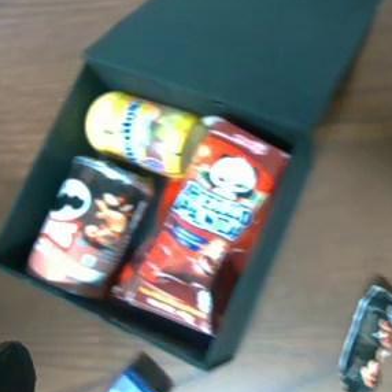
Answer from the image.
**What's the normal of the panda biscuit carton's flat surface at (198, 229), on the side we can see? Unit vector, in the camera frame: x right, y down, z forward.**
[-0.14, -0.31, -0.94]

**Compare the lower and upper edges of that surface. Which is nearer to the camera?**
the lower edge

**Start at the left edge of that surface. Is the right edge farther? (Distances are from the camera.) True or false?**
false

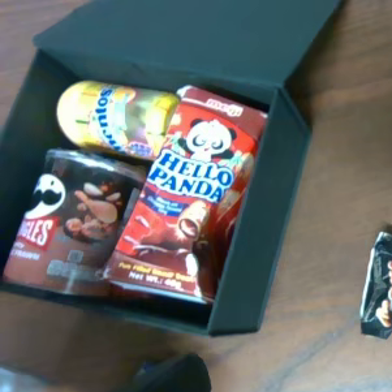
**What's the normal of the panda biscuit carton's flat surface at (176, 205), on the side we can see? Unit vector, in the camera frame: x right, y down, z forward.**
[-0.33, -0.35, -0.88]

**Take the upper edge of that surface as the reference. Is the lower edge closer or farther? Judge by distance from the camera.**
closer

